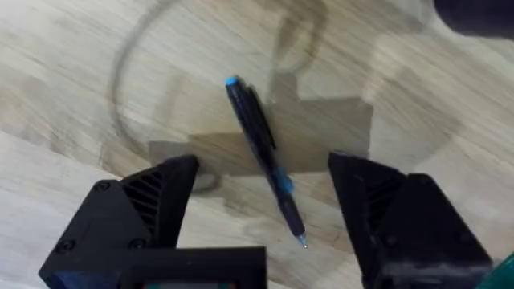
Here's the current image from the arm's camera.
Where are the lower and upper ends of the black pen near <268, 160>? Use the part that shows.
<304, 248> and <234, 76>
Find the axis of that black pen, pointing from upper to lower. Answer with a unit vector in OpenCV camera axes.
[0.35, 0.84, 0.41]
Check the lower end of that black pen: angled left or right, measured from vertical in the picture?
Right
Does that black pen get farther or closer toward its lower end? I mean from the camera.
Farther
